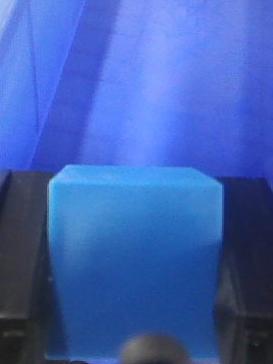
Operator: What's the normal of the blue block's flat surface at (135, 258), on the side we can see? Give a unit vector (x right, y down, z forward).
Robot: x=0.05, y=0.34, z=-0.94
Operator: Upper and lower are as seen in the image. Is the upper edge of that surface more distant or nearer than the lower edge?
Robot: Nearer.
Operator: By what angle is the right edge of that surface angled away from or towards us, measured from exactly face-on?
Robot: Away by 3 degrees.
